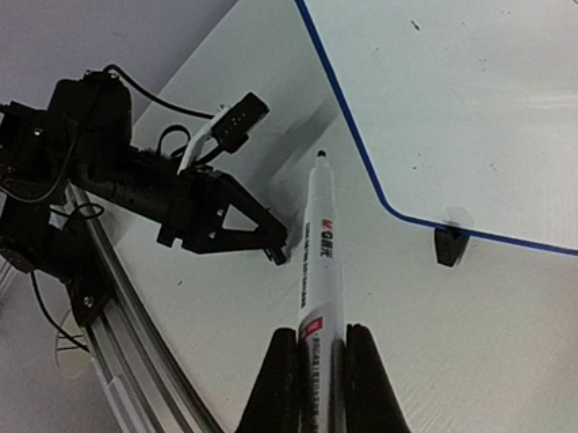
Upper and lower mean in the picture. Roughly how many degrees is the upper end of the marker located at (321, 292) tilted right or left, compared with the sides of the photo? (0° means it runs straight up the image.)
1° left.

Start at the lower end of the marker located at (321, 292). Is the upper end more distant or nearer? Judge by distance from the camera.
More distant.

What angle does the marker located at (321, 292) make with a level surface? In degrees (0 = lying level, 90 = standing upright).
23°.

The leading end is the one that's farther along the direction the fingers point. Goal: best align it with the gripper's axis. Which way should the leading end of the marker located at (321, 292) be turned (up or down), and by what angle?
Turn it 4° up.

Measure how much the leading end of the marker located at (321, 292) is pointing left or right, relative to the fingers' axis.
0°.

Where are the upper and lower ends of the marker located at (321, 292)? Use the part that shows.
(320, 152) and (322, 432)

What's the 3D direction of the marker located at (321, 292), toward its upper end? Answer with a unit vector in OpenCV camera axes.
[0.05, -0.58, 0.81]

